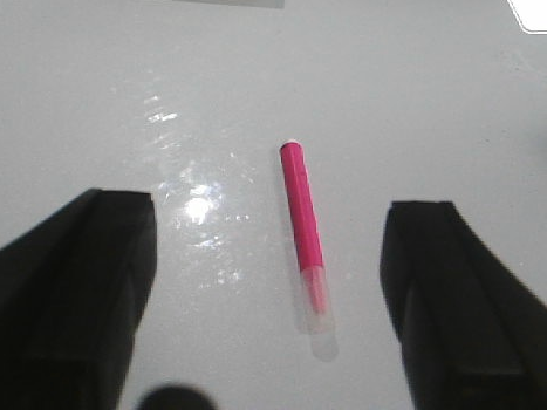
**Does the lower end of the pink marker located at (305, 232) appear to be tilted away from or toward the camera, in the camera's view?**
toward the camera

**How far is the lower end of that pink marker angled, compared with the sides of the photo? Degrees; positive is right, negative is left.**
10

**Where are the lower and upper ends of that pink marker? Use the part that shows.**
(323, 332) and (289, 141)

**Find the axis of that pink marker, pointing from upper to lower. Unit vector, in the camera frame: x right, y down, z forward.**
(0.13, 0.88, -0.47)

